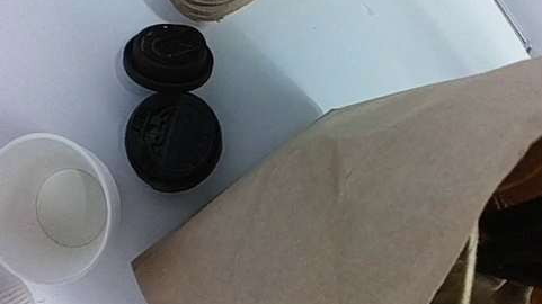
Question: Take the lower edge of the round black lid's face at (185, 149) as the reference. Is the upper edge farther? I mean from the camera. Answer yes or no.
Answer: Yes.

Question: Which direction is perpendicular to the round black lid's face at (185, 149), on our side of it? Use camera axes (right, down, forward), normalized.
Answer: x=0.25, y=-0.16, z=-0.95

